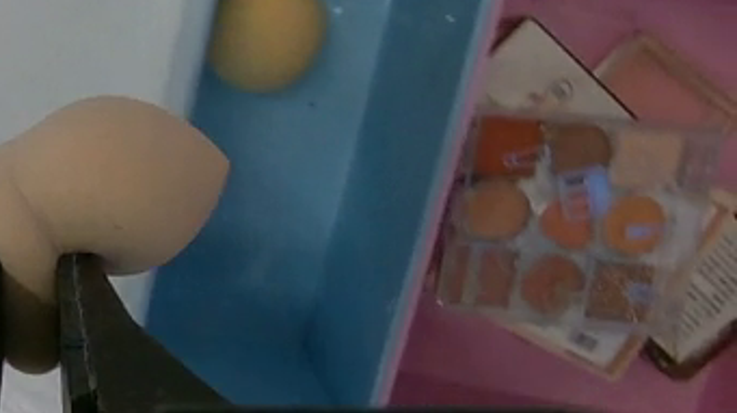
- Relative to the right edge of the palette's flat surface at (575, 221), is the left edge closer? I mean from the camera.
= yep
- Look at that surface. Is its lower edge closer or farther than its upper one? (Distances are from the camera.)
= farther
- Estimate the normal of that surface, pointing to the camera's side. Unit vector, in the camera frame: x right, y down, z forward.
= [0.24, 0.20, -0.95]
